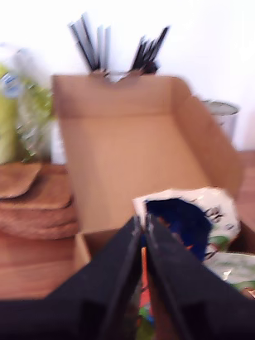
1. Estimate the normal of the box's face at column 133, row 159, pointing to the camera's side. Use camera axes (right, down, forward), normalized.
[0.19, -0.72, -0.67]
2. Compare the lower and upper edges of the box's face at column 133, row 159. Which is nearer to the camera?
The lower edge.
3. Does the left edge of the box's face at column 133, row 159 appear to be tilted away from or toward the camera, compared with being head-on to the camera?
Toward the camera.
